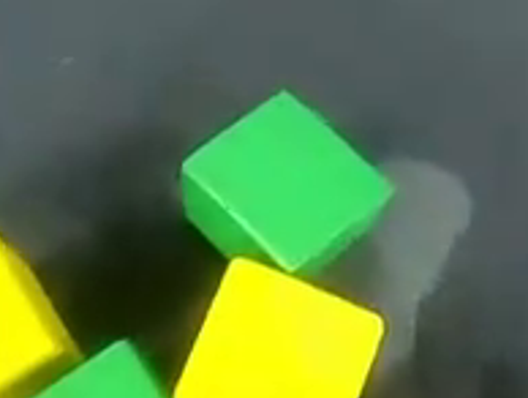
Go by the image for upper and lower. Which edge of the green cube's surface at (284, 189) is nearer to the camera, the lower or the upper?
the lower edge
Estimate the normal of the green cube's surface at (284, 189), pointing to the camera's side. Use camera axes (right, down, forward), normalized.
[0.07, -0.39, -0.92]
